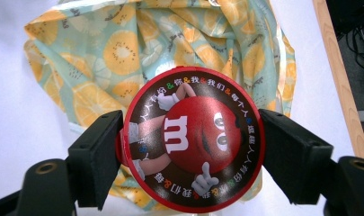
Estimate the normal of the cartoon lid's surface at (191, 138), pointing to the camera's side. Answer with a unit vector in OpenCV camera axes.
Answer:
(0.10, -0.08, -0.99)
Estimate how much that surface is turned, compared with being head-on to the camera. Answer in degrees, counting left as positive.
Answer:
-9
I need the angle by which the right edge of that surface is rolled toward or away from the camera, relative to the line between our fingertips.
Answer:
3° away.
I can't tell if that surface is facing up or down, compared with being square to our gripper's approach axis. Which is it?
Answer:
Up.
